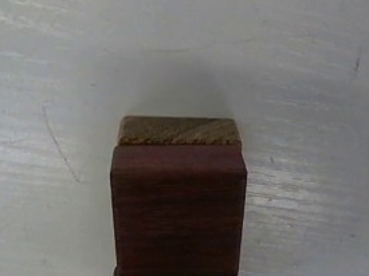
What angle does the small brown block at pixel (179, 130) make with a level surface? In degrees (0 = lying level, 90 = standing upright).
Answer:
1°.
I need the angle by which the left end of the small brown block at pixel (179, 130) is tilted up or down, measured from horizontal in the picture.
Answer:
0°.
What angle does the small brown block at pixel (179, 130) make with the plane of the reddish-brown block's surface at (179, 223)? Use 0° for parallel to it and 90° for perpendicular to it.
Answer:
0°.
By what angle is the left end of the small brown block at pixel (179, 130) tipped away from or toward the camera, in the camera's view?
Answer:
1° toward.
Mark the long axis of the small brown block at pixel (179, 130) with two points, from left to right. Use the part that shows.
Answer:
(118, 130) and (241, 131)
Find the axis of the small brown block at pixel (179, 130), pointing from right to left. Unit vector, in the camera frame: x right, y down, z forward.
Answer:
(-1.00, 0.00, -0.02)
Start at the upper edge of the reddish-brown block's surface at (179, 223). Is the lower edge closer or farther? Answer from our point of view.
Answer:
Farther.
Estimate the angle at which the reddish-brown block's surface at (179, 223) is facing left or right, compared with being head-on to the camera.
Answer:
0°.
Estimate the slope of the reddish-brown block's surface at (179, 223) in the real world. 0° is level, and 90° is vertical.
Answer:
3°.
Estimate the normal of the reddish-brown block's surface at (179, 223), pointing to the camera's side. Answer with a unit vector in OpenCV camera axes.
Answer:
(0.01, 0.35, -0.94)
